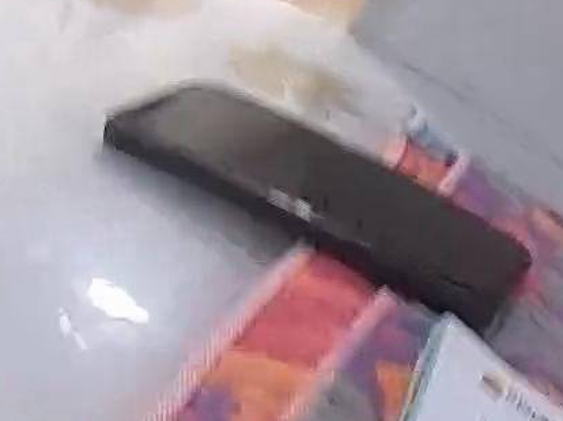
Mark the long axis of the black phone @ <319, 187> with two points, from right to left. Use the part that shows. <508, 298> and <119, 98>
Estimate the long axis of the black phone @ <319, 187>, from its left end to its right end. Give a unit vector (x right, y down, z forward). x=0.85, y=0.48, z=-0.23
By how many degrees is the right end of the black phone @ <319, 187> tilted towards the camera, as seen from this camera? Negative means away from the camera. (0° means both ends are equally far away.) 12
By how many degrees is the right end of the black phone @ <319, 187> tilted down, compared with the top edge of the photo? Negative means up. 27
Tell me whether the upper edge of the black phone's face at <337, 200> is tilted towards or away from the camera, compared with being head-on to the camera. Away.
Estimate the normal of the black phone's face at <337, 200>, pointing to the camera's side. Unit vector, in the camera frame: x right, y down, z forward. x=0.31, y=-0.80, z=-0.51
